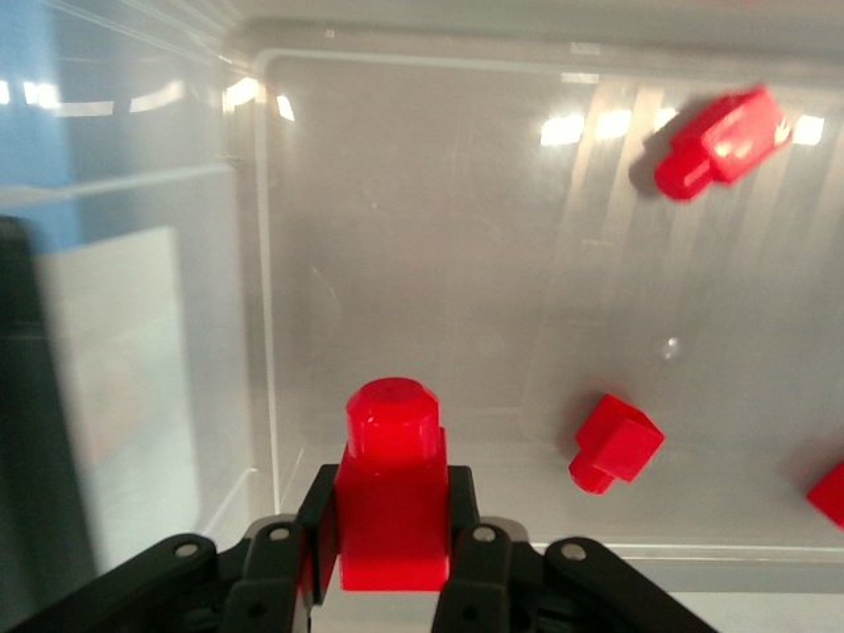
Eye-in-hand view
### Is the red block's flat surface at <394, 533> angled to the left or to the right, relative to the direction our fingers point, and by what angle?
to the left by 2°

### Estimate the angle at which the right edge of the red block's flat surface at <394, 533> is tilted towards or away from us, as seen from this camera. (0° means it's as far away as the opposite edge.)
towards us by 6°

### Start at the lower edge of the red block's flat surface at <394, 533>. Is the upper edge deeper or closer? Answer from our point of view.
closer

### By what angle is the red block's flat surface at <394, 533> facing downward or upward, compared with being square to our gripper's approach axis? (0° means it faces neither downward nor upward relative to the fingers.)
downward by 5°

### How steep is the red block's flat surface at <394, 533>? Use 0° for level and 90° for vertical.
9°

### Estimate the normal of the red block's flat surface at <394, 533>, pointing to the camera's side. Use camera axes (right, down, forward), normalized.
(-0.04, 0.16, -0.99)

